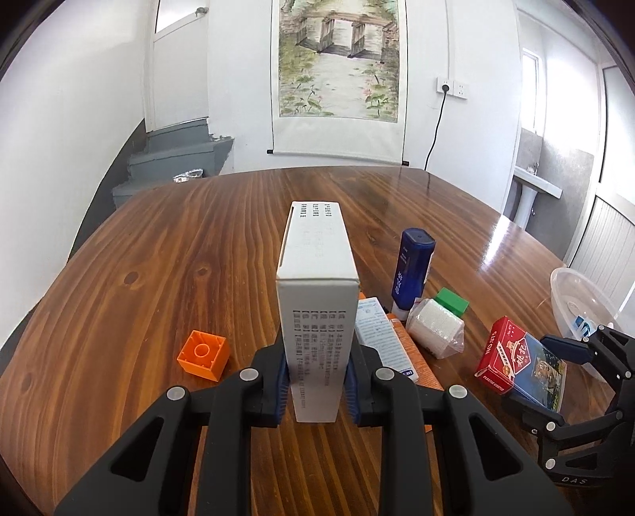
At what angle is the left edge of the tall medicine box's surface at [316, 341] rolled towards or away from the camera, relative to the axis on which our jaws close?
2 degrees away from the camera
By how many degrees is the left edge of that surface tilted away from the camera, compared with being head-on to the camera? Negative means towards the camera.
2
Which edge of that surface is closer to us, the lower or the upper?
the upper edge
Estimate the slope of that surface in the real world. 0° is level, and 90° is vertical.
87 degrees
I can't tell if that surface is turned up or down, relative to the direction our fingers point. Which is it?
down
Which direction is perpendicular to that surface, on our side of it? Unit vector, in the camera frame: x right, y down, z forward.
(-0.02, 0.51, -0.86)
